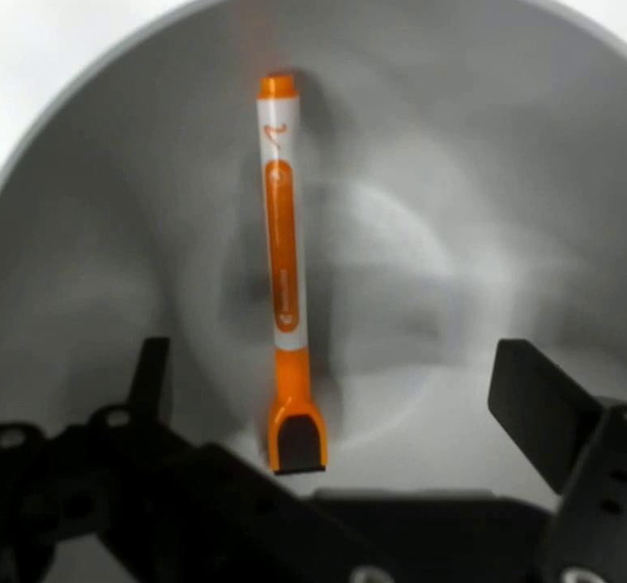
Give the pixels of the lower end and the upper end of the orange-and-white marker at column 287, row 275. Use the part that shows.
column 300, row 473 and column 273, row 75
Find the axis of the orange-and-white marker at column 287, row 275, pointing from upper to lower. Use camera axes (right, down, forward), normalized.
(0.04, 0.90, 0.43)
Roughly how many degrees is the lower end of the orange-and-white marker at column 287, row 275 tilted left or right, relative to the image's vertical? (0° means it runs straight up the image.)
4° right.
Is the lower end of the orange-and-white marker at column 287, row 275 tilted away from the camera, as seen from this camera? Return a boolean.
True
